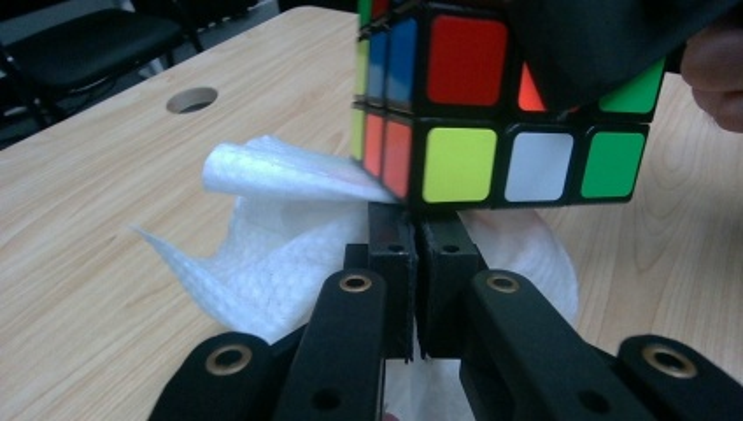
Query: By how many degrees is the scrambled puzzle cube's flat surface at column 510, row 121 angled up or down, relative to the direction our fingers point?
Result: Down by 3 deg
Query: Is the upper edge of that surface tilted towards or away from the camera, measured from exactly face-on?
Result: Towards
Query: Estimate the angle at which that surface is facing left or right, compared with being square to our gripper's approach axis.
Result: Right by 13 deg
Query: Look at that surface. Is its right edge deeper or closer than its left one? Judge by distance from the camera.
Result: Deeper
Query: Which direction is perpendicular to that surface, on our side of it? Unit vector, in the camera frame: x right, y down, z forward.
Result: (0.22, 0.36, -0.91)
